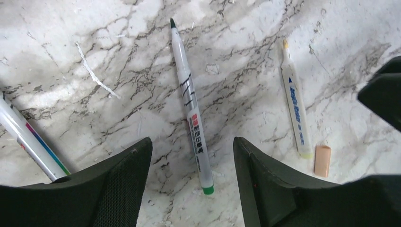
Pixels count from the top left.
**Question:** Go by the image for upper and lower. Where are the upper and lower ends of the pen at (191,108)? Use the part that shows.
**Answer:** (172,18) and (210,194)

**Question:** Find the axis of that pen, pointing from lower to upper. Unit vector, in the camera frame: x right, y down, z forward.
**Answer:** (-0.21, -0.97, -0.14)

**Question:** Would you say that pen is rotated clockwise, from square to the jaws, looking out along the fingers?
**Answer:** no

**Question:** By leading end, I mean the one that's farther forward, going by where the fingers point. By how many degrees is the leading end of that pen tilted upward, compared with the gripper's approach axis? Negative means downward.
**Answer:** 49

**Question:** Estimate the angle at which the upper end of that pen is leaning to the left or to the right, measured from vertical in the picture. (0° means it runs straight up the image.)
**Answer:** 12° left

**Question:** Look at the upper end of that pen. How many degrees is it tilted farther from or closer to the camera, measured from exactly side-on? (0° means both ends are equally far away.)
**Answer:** 7° closer

